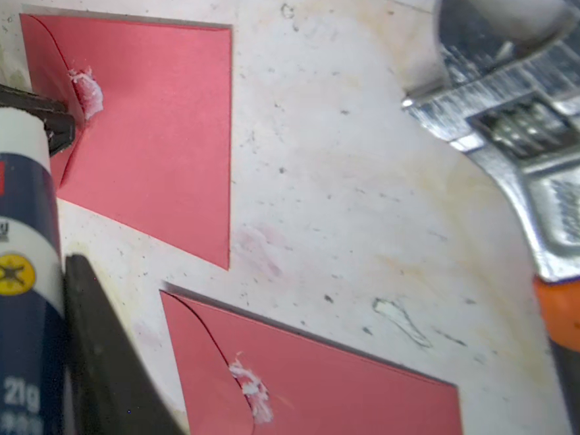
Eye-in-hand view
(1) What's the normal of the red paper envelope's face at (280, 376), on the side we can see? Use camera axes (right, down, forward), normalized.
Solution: x=-0.23, y=0.53, z=-0.82
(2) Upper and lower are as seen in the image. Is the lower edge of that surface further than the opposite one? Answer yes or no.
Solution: yes
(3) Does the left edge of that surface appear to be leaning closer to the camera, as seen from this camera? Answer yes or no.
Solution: no
